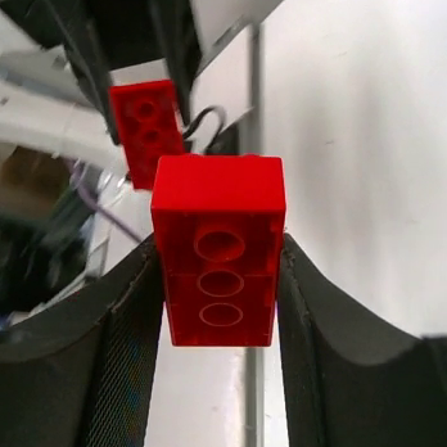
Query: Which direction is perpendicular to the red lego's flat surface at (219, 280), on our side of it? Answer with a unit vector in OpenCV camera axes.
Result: (-0.02, 0.72, -0.70)
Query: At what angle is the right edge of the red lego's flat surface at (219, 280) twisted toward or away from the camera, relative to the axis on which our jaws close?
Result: Away by 1 deg.
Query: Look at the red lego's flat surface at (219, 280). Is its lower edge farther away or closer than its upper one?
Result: Farther away.
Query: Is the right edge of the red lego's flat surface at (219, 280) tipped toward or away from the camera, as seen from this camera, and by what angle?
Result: Toward by 2 deg.
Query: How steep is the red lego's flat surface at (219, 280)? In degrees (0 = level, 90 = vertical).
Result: 82 deg.
